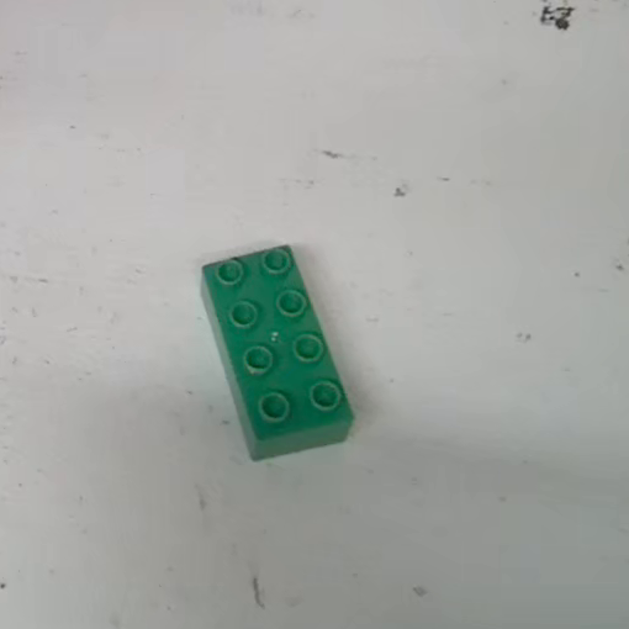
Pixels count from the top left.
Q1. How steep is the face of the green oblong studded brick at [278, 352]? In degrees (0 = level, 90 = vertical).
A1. 5°.

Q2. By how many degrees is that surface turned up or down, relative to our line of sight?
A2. Up by 24°.

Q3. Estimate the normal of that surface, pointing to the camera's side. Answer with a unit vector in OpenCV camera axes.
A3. x=0.05, y=-0.44, z=-0.90

